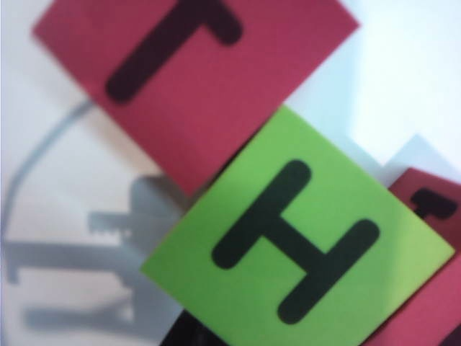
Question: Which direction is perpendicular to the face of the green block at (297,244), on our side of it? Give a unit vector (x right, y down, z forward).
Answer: (-0.05, 0.16, -0.99)

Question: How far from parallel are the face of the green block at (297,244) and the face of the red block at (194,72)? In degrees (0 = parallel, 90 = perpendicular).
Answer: 2°

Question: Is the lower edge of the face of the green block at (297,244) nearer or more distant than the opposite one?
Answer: more distant

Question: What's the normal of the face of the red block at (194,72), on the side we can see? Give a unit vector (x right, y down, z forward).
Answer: (-0.08, 0.16, -0.98)

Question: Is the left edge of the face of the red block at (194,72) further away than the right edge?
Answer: yes

